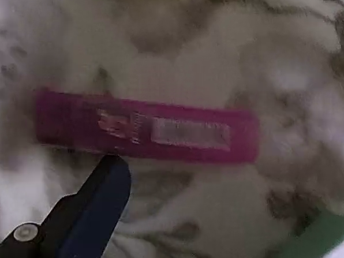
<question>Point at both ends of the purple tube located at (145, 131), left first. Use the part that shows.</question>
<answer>(33, 113) and (259, 143)</answer>
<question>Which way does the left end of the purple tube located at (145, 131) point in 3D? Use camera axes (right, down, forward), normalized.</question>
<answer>(-0.99, -0.11, -0.07)</answer>
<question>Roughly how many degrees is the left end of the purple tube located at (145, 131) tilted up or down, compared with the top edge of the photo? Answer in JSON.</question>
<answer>{"direction": "up", "degrees": 8}</answer>
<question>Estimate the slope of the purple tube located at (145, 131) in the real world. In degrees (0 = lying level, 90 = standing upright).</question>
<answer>1°.</answer>
